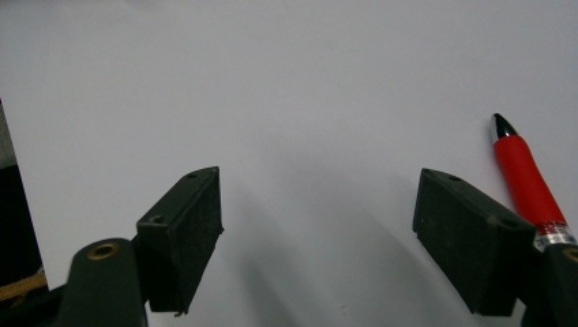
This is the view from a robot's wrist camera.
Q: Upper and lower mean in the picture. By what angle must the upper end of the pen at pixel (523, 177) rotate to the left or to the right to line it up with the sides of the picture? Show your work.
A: Ends: upper (493, 114); lower (558, 247)
Result: turn it 26° right
